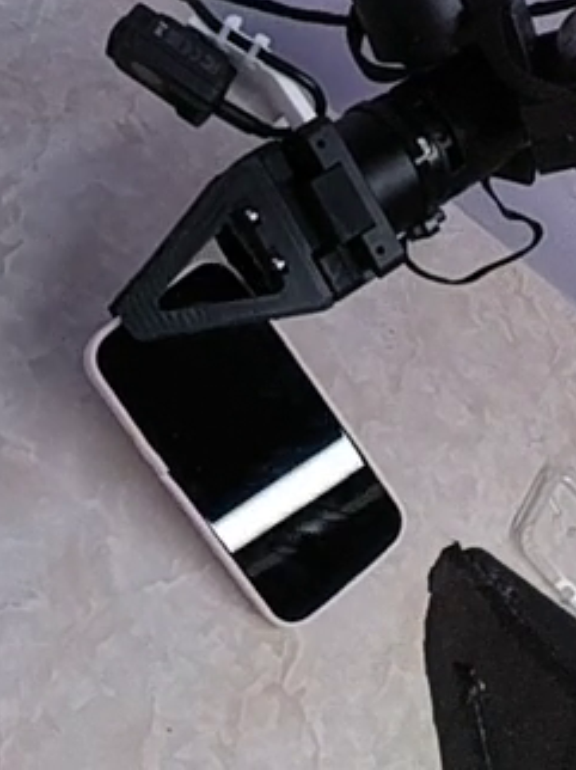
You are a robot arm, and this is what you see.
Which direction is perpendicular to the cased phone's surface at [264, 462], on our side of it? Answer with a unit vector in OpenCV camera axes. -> x=0.45, y=-0.13, z=-0.88
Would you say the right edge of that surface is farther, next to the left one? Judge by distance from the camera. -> yep
